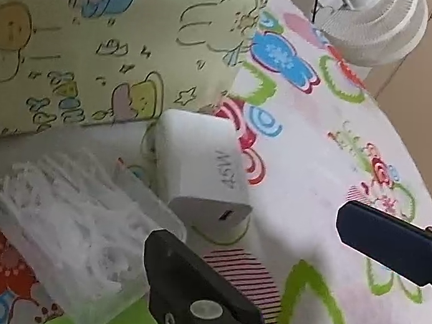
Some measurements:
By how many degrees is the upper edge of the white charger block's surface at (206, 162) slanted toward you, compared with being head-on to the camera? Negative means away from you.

-39

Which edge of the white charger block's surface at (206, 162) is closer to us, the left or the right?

The left edge.

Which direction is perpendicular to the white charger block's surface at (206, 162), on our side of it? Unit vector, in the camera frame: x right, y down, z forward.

(0.39, -0.58, -0.72)

